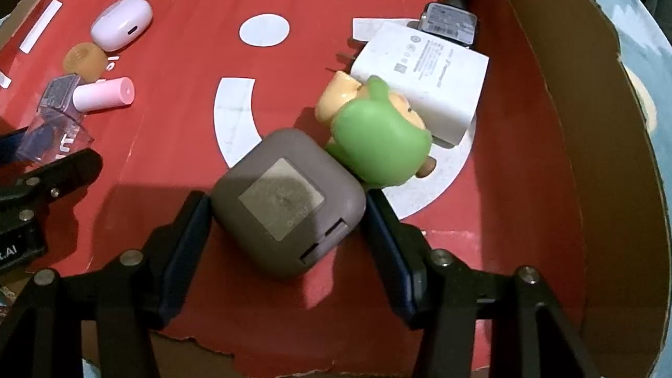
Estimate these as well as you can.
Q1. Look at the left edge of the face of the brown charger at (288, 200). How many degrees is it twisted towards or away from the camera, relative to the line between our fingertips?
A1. 6° away

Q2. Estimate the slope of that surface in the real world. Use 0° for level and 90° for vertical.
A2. 5°

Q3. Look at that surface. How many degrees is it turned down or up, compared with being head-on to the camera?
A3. 23° up

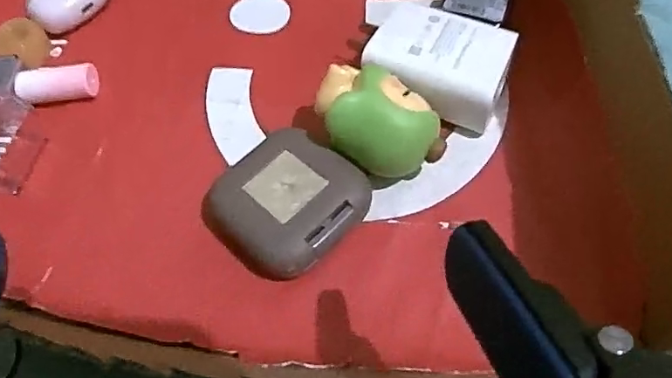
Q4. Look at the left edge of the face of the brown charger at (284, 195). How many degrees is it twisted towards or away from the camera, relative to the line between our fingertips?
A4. 14° away

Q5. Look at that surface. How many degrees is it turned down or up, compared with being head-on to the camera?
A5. 30° up

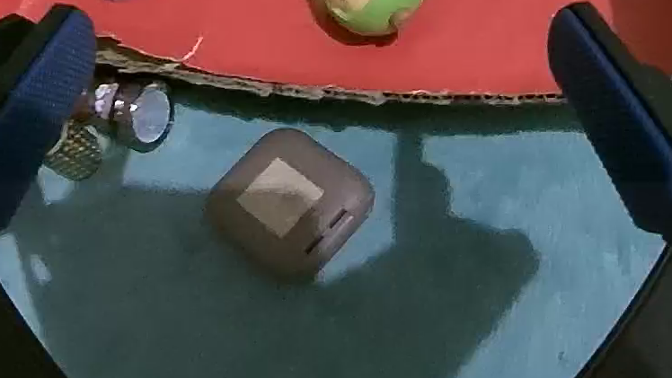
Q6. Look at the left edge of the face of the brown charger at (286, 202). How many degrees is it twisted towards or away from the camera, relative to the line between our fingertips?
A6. 14° away

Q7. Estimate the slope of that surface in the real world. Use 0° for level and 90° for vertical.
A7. 1°

